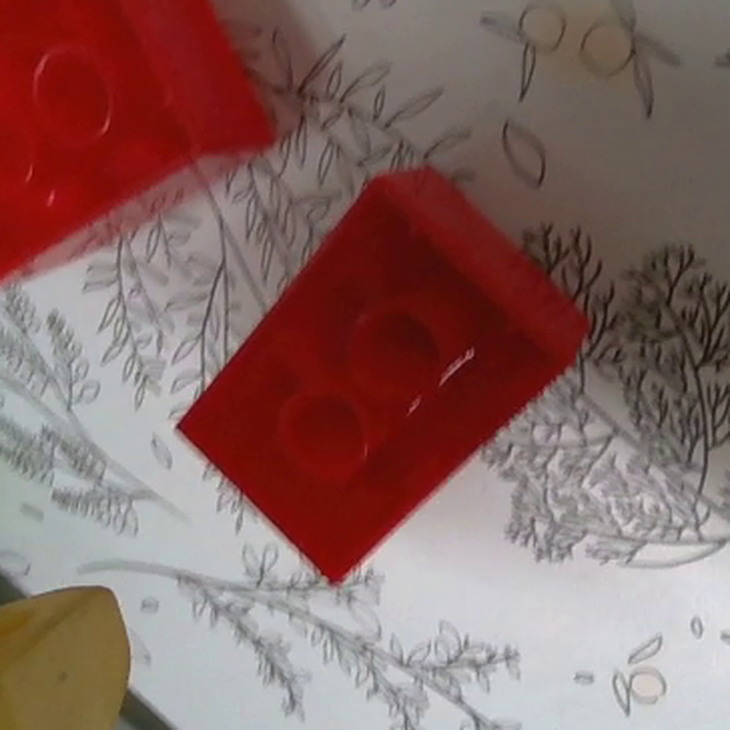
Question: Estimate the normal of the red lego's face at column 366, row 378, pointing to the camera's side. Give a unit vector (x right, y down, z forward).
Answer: (-0.36, 0.31, -0.88)

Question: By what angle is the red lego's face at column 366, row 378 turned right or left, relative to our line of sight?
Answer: left by 22°

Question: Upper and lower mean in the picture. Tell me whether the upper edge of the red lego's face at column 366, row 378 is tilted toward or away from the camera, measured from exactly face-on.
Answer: toward the camera

